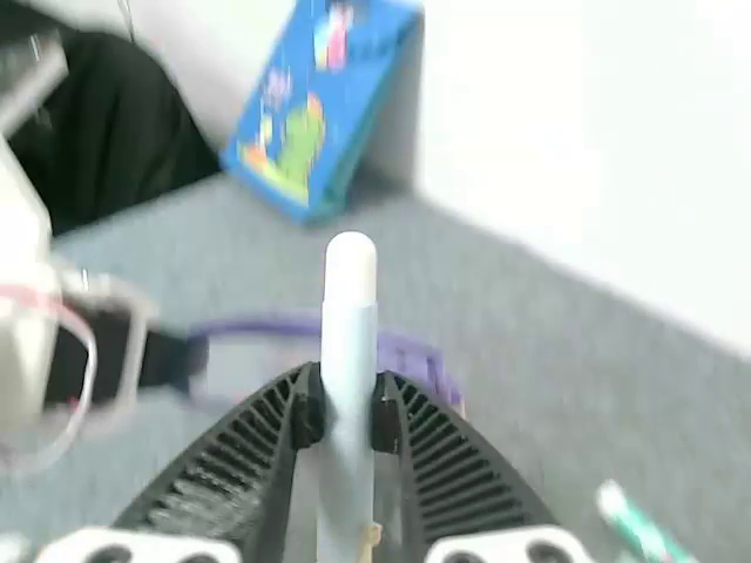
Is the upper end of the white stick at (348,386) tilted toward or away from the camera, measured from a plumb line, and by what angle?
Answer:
29 deg away
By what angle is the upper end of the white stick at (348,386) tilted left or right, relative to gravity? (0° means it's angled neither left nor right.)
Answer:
6 deg right
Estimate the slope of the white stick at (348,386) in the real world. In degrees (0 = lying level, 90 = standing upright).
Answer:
61 deg
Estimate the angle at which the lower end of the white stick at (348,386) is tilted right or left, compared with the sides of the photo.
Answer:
1 deg left
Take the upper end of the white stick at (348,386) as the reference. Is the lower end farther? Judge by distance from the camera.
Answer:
Yep
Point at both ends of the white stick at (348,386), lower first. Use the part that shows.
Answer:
(344,562) and (352,232)
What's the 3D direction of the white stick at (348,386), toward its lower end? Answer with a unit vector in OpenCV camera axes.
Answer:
[-0.03, 0.98, 0.19]
